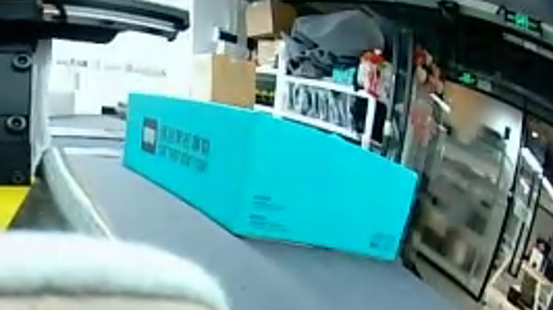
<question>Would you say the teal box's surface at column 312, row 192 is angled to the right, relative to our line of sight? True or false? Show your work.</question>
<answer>Normal (right, down, forward): x=0.59, y=0.21, z=-0.78
Result: True.</answer>
